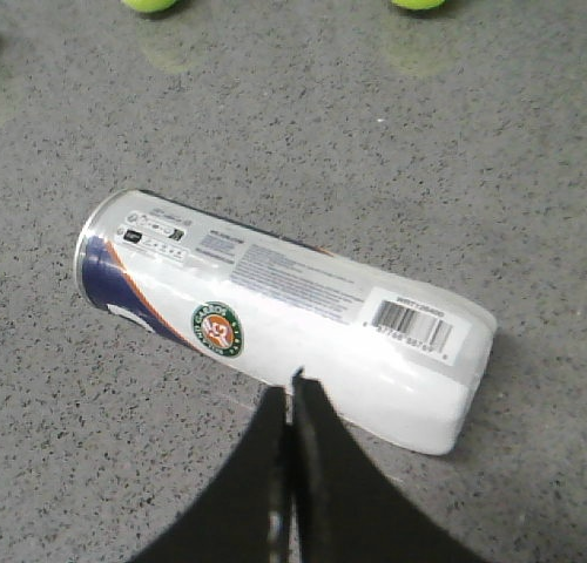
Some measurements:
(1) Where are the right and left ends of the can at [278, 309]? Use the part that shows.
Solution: [477, 389] and [81, 231]
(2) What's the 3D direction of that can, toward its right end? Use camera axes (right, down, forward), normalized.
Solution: x=0.88, y=0.33, z=-0.34
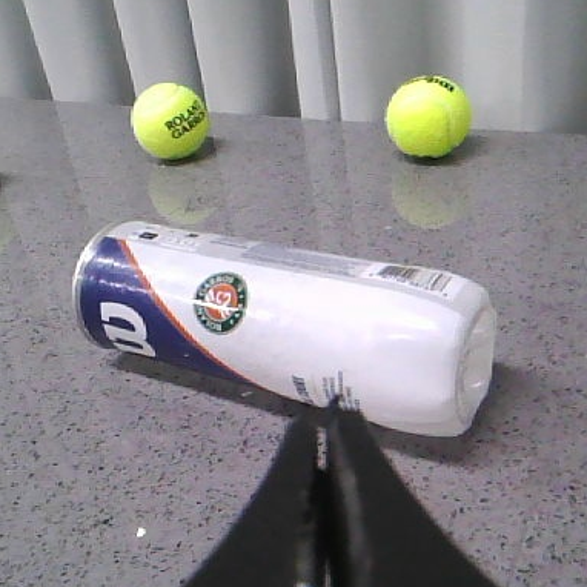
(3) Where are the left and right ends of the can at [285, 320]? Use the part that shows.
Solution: [75, 271] and [492, 369]
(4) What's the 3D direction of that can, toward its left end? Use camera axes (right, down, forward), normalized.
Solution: x=-0.86, y=-0.19, z=0.47
